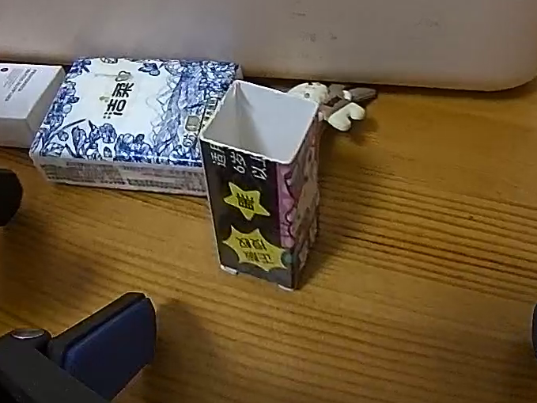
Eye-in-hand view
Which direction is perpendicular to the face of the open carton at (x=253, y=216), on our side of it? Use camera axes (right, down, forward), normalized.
x=-0.40, y=0.69, z=-0.61

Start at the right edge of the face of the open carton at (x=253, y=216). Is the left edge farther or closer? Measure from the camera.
Farther.

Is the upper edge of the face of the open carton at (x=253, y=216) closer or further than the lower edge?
Closer.

